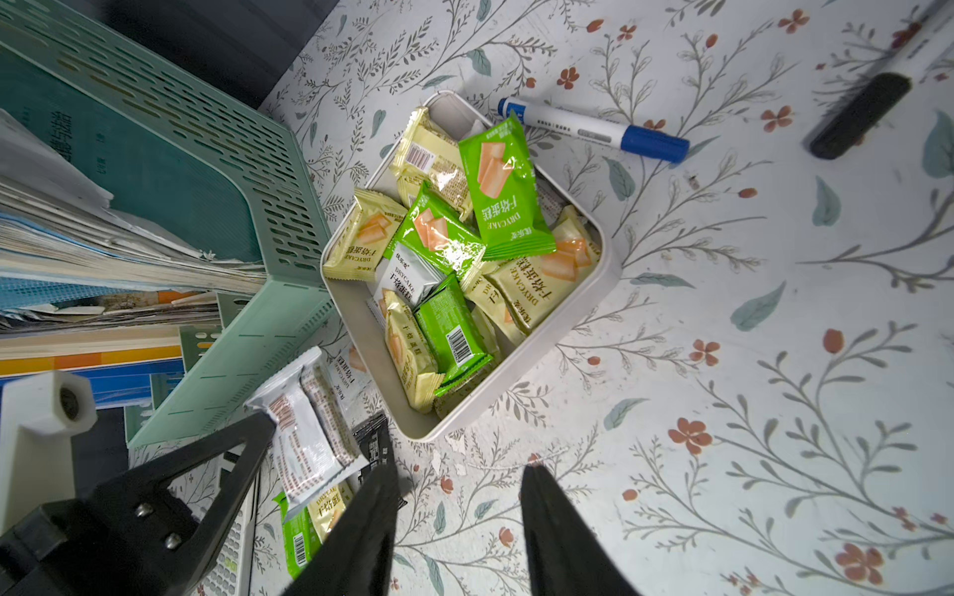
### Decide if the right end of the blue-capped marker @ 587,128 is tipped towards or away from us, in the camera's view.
Towards us

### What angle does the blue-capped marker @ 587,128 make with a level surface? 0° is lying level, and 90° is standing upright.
1 degree

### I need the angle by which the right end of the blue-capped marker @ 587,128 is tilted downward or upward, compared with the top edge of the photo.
15 degrees downward

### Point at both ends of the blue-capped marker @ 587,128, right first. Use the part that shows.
686,154 and 498,104

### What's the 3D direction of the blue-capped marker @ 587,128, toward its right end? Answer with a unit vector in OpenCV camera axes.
[0.76, 0.46, -0.46]

